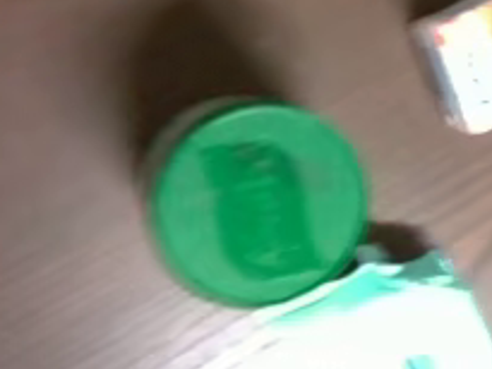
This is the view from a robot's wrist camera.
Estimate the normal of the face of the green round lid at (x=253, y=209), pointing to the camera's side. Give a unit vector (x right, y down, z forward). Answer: (0.10, 0.10, -0.99)
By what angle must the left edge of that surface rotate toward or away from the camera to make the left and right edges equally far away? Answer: Turn it away from the camera by 6 degrees
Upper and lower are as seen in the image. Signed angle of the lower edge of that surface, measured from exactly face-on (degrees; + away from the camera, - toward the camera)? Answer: 7
